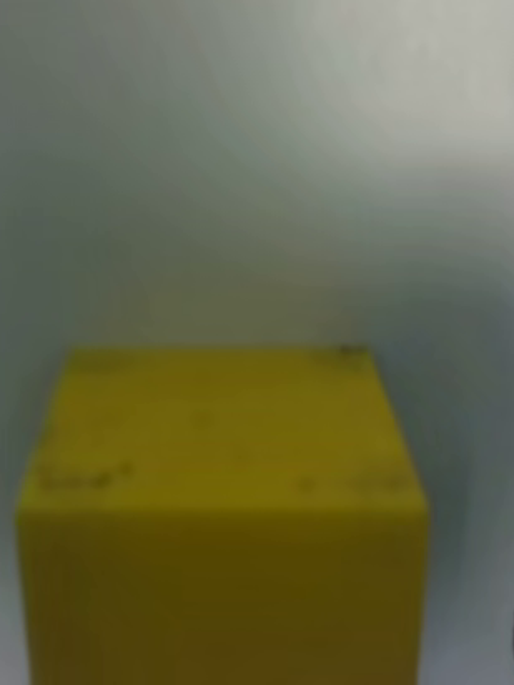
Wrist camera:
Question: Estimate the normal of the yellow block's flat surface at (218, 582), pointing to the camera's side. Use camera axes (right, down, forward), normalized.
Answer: x=0.04, y=0.37, z=-0.93

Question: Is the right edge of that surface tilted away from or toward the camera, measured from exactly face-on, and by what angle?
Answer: 0°

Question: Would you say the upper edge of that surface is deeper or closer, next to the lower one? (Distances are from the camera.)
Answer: closer

